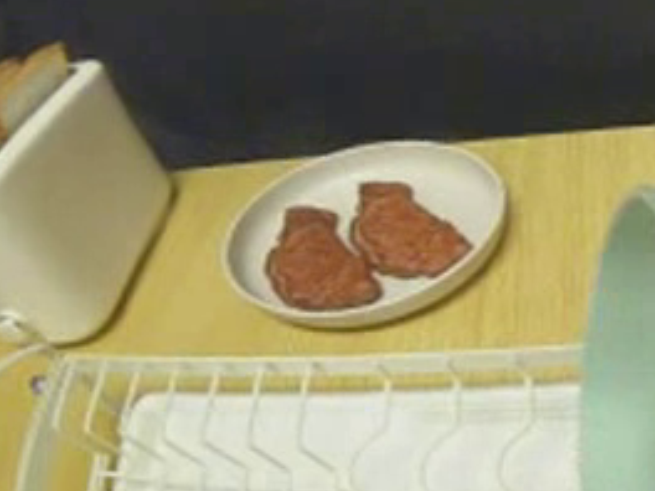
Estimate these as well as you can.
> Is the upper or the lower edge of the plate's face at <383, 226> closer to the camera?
lower
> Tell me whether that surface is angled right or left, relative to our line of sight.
left
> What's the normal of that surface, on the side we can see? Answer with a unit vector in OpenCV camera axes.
x=-0.29, y=-0.73, z=-0.62
